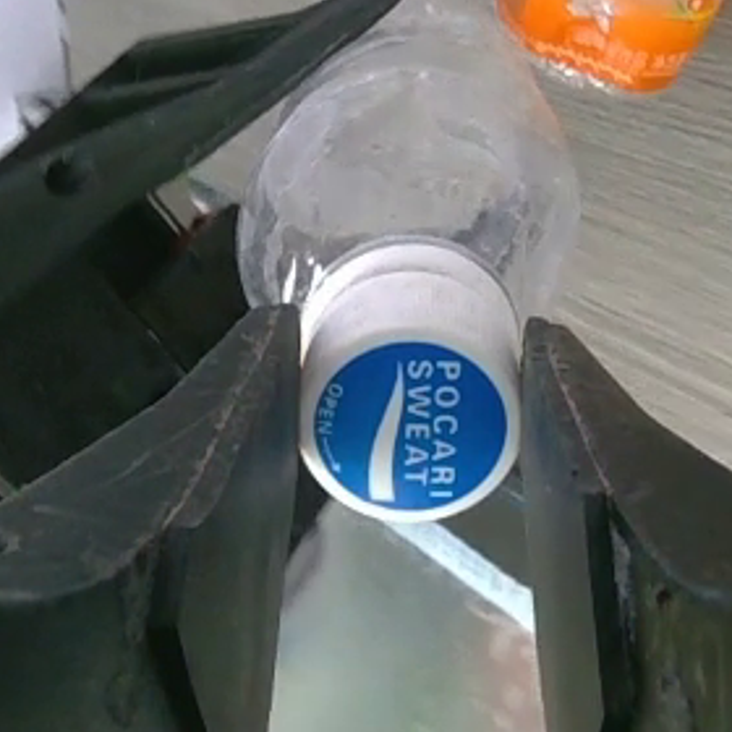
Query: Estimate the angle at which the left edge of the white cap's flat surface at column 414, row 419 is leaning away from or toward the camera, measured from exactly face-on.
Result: Away from the camera by 1 degree.
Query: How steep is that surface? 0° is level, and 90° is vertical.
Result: 48 degrees.
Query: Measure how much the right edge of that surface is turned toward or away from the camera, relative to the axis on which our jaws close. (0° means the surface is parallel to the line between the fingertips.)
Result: 0 degrees.
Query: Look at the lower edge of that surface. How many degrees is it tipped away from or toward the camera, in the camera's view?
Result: Away from the camera by 24 degrees.
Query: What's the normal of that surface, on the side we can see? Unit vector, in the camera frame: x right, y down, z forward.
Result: (-0.06, 0.36, -0.93)
